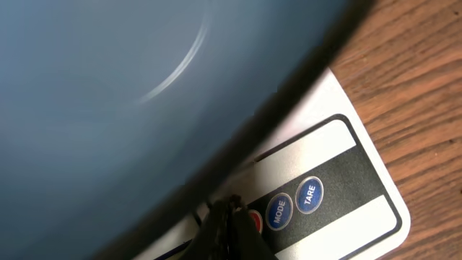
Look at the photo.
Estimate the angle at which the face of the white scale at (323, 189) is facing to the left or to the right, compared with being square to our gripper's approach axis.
0 deg
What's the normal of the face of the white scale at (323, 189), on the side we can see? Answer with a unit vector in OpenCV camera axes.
(-0.01, -0.02, -1.00)
